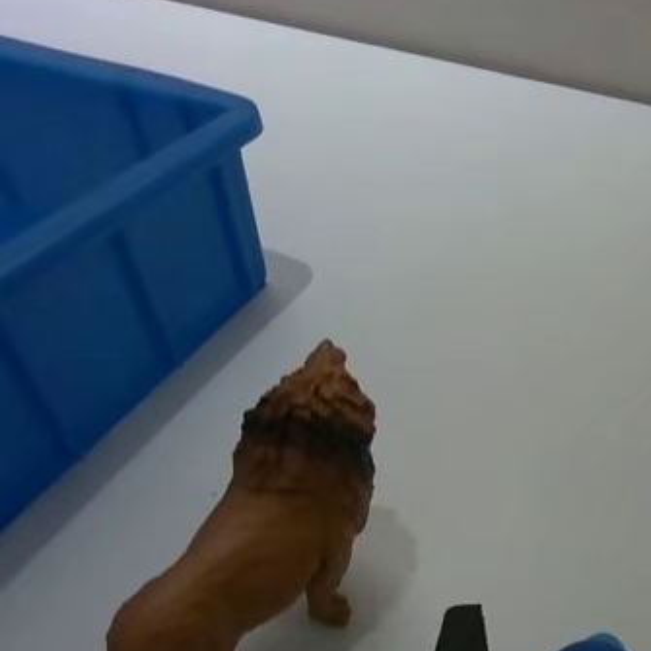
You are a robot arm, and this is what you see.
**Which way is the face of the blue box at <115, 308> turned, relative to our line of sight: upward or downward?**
down

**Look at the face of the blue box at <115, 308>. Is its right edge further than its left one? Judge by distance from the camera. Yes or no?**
yes

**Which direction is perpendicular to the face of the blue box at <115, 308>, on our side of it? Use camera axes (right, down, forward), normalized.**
x=0.87, y=0.28, z=-0.40

